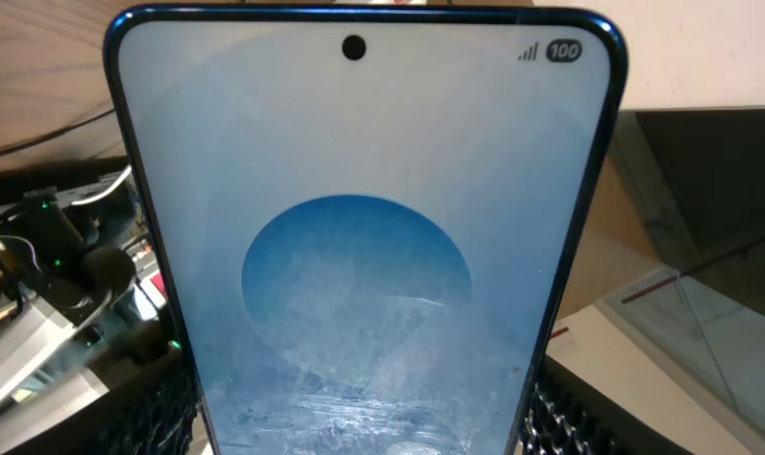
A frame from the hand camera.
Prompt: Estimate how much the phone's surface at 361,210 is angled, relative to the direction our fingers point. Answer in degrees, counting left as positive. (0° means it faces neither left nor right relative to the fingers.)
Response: 3

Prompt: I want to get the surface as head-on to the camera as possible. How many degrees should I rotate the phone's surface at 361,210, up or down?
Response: turn it up by 23 degrees

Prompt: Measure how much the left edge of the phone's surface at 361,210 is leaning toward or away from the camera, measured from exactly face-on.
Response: away by 3 degrees

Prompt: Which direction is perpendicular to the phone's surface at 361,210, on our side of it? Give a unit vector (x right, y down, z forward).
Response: [-0.01, 0.43, -0.90]

